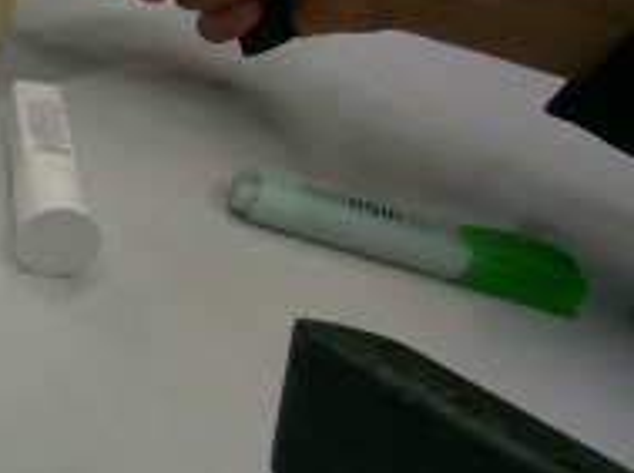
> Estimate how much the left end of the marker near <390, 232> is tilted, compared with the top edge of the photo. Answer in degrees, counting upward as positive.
16
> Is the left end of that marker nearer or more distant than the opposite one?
Nearer.
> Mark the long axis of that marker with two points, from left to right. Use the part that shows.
<232, 185> and <587, 290>
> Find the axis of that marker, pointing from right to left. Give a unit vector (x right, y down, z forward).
x=-0.89, y=-0.32, z=-0.32
